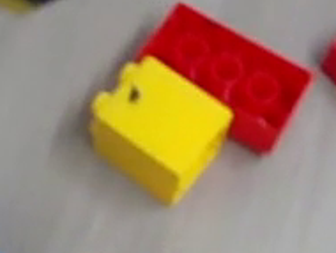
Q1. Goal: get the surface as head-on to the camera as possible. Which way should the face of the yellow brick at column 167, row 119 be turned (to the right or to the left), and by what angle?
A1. Turn it left by 6 degrees.

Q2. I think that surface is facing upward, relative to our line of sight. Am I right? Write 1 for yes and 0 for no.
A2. 1

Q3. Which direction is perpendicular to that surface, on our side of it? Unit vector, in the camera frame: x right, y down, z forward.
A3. x=0.09, y=-0.39, z=-0.92

